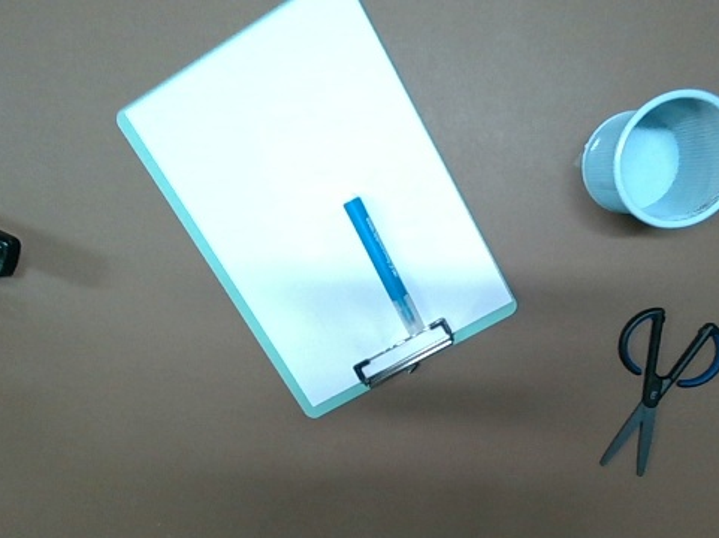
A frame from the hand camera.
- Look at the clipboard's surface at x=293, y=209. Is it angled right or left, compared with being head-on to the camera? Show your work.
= Normal (right, down, forward): [-0.13, 0.12, -0.98]
Result: Left.
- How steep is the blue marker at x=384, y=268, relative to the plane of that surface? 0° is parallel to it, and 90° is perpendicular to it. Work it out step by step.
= Ends: upper x=350, y=200; lower x=418, y=333
Axis, lower to upper (right, down, forward): [-0.46, -0.88, -0.15]
Other normal: [-0.13, 0.12, -0.98]
Result: 6 degrees.
